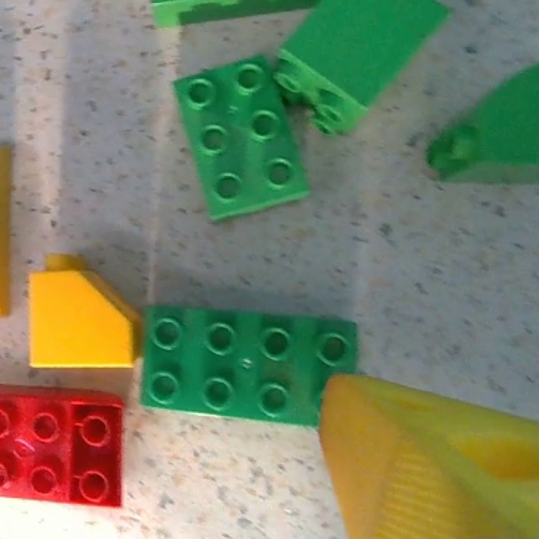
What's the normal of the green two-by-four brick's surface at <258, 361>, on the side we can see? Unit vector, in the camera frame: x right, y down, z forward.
[0.07, -0.05, -1.00]
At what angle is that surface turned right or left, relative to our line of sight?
right by 3 degrees
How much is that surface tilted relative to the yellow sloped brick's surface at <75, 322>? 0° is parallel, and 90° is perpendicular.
2 degrees
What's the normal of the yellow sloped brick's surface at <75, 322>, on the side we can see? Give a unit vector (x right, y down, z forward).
[0.08, -0.02, -1.00]
